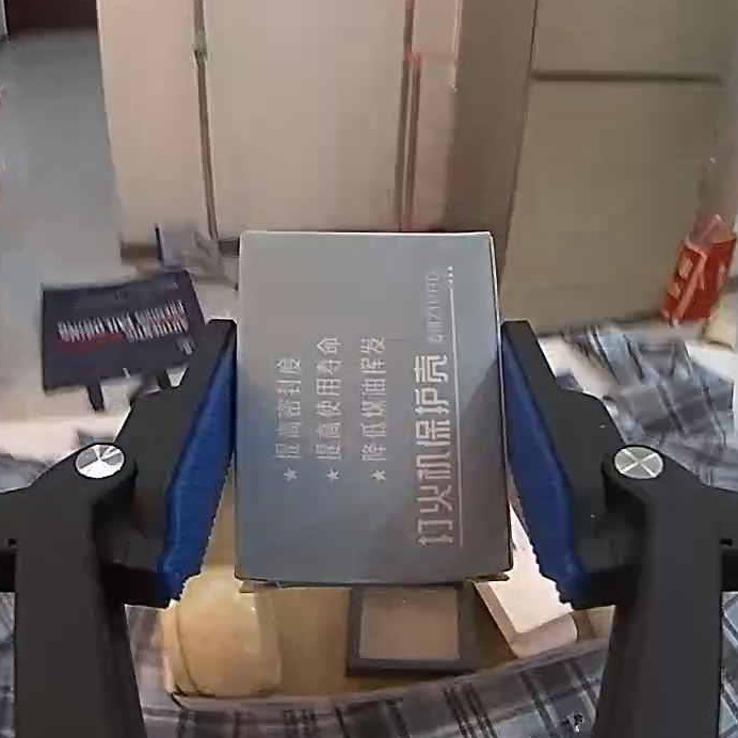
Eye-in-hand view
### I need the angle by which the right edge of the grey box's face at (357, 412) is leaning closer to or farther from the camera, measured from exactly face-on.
1 deg farther from the camera.

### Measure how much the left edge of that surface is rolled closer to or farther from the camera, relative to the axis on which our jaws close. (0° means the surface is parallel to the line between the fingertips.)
1 deg closer to the camera.

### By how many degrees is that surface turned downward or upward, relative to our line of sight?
9 deg upward.

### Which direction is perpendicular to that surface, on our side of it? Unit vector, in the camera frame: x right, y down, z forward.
[0.03, -0.22, -0.98]

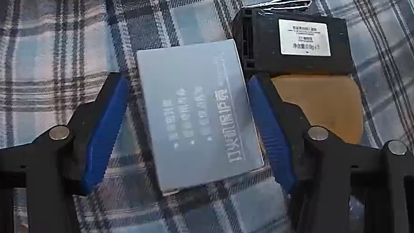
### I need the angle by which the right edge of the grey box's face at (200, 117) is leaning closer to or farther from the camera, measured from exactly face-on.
11 deg farther from the camera.

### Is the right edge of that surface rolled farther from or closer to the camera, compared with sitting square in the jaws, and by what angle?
7 deg farther from the camera.

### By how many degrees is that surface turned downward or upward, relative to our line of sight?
4 deg upward.

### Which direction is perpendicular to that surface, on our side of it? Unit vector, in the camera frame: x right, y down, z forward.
[0.21, -0.07, -0.98]

